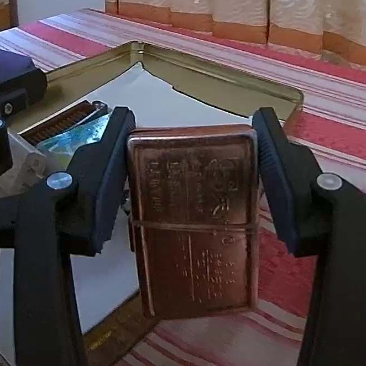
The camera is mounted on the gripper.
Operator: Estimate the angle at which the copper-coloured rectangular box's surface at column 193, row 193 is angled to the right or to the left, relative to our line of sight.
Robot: right by 2°
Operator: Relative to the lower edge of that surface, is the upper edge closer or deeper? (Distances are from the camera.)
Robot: closer
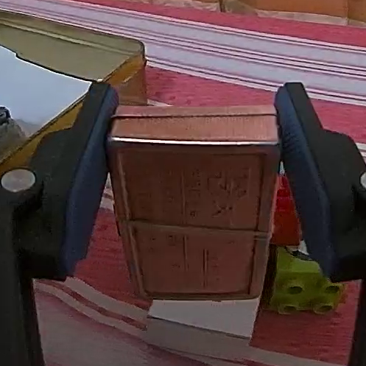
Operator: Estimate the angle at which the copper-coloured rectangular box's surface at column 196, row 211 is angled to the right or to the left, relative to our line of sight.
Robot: right by 2°
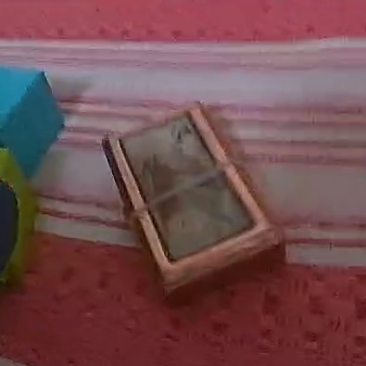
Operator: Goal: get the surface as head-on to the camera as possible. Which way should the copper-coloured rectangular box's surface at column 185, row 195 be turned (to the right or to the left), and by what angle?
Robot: turn it right by 16°
